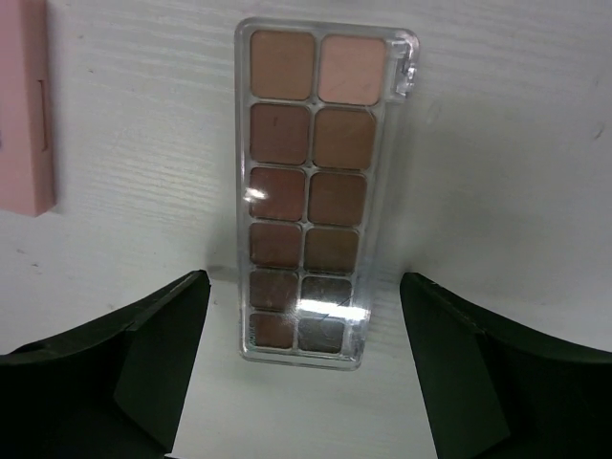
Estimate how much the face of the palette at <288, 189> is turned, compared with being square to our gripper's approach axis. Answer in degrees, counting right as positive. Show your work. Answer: Normal (right, down, forward): (-0.01, 0.46, -0.89)
Fingers: (0.00, -0.76, 0.65)
Result: 0
